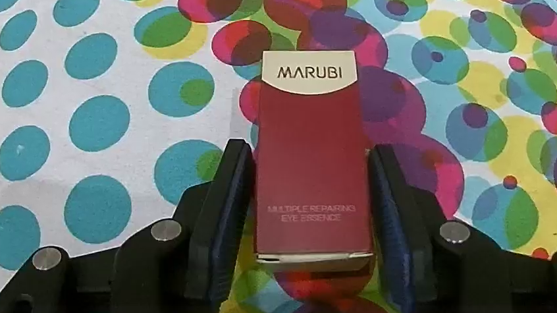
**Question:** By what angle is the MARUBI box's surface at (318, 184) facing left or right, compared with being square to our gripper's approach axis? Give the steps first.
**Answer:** Normal (right, down, forward): x=-0.06, y=-0.27, z=-0.96
Fingers: x=0.06, y=-0.49, z=0.87
Result: 0°

